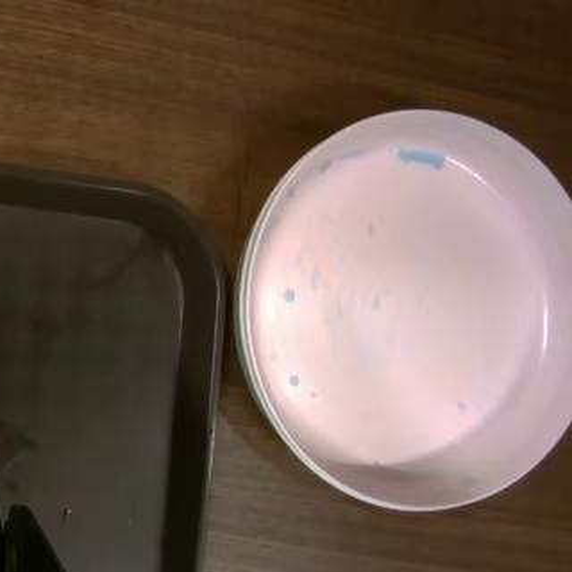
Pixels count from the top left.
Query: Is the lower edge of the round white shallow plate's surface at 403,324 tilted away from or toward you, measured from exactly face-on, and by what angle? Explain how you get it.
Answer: Normal (right, down, forward): (0.56, -0.07, -0.82)
Result: toward by 1 deg
